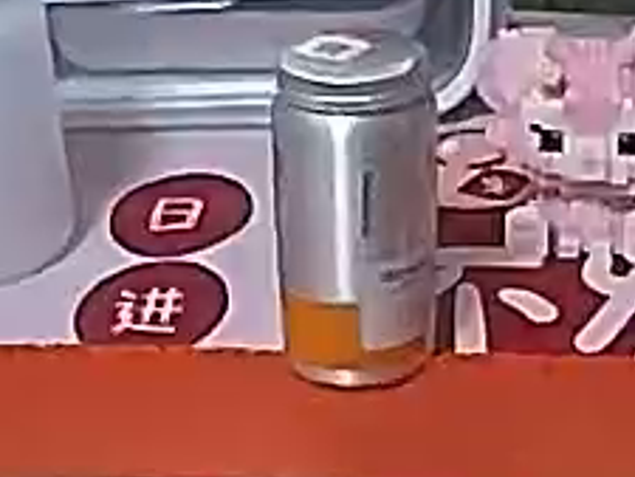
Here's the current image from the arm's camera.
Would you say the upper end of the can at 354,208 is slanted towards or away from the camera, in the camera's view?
Towards
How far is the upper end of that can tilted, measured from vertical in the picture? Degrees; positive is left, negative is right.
1
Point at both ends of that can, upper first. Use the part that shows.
352,31 and 358,385
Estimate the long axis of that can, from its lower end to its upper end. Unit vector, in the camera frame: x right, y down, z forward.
x=-0.04, y=-0.91, z=-0.42
